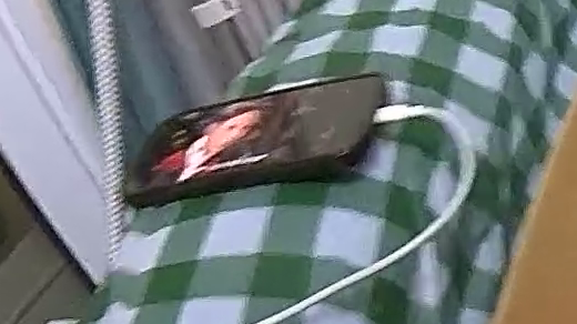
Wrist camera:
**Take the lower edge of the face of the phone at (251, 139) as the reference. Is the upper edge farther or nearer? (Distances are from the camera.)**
farther

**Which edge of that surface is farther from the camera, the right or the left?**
left

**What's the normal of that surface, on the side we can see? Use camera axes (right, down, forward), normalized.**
x=-0.37, y=-0.78, z=-0.51

